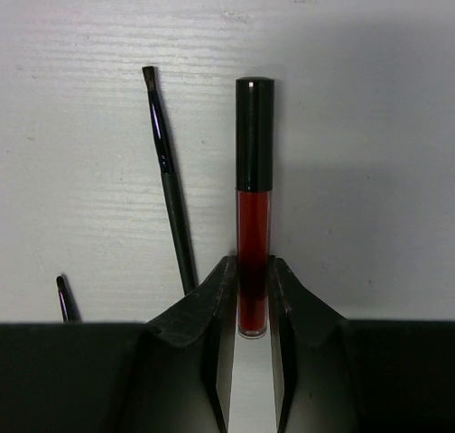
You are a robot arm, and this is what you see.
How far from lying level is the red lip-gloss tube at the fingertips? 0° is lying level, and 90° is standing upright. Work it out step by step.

Ends: lower (252,338); upper (255,77)
Axis, upper to lower (right, down, forward): x=0.01, y=0.93, z=0.37
Up: x=-0.13, y=0.36, z=-0.93
Result: 1 degree

